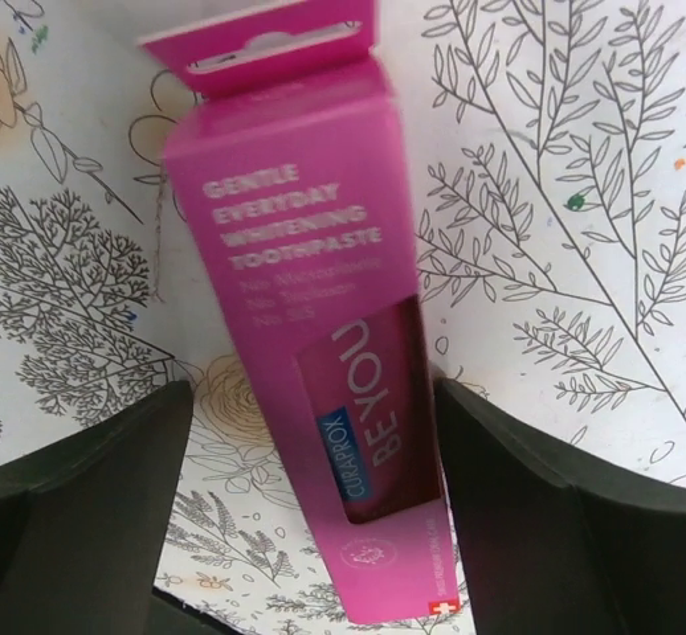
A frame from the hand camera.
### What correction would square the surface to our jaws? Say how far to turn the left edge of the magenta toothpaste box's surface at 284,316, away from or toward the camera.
turn it away from the camera by 2°

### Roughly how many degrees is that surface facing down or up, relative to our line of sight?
down by 35°

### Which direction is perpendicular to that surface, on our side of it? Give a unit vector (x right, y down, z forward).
[0.06, 0.58, -0.81]

